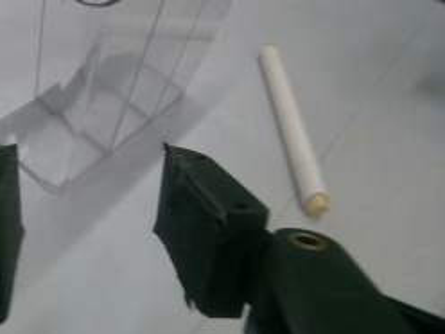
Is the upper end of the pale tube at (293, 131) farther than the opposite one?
Yes

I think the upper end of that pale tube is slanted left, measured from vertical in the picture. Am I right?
Yes

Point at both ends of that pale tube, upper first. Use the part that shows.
(267, 45) and (319, 215)

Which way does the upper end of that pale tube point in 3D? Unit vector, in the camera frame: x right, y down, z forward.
x=-0.13, y=-0.76, z=0.64

